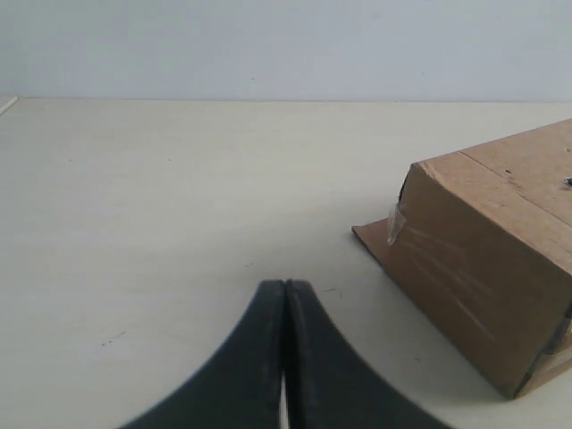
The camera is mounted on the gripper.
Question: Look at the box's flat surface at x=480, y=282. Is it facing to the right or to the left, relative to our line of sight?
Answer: to the left

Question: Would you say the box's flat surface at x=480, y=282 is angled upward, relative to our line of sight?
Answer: no

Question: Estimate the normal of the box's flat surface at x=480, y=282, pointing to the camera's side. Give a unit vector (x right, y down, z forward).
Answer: x=-0.90, y=0.22, z=-0.38

